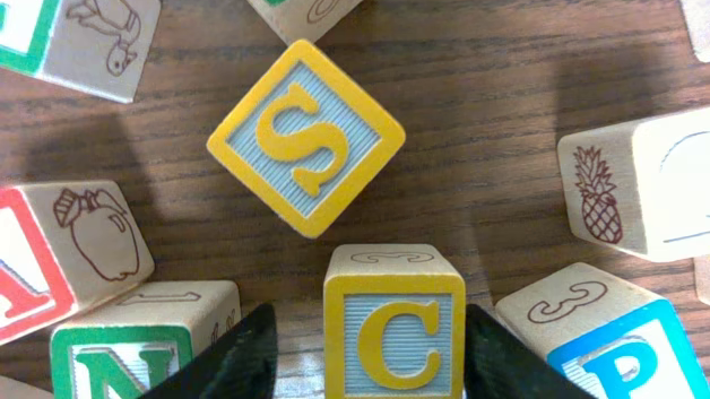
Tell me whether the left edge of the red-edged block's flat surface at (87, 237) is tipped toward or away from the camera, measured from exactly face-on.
Toward the camera
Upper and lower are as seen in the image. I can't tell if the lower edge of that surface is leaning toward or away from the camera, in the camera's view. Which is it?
Toward the camera
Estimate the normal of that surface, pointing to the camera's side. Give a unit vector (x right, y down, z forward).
(0.92, -0.40, -0.05)
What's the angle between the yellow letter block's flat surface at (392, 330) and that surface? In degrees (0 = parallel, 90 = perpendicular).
90 degrees
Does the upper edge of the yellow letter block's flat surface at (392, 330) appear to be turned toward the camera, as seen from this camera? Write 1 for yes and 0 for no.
1
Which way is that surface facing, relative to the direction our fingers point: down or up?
Up
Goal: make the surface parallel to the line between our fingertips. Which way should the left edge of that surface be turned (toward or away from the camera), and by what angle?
0 degrees
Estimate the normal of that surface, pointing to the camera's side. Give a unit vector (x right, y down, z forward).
(-0.03, 0.08, -1.00)
